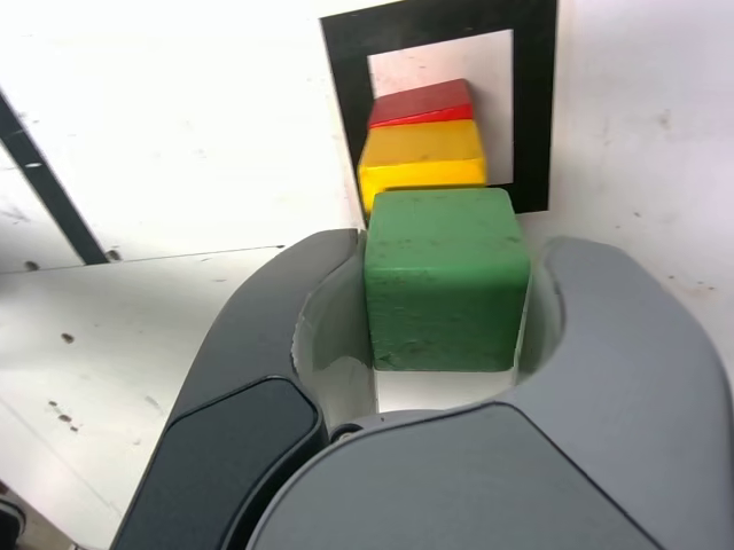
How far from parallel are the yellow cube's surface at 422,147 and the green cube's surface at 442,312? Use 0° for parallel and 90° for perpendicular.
85 degrees
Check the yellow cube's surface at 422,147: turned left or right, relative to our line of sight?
left
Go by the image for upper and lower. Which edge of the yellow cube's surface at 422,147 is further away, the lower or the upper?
upper
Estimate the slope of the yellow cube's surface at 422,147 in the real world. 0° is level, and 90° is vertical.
89 degrees
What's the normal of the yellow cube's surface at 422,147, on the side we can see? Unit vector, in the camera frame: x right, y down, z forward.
x=-0.13, y=-0.79, z=-0.59
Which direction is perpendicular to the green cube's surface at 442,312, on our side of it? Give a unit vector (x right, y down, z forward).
x=-0.07, y=0.53, z=-0.85
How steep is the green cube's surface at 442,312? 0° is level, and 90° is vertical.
5 degrees
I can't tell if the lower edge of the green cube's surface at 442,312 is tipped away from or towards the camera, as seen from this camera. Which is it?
away
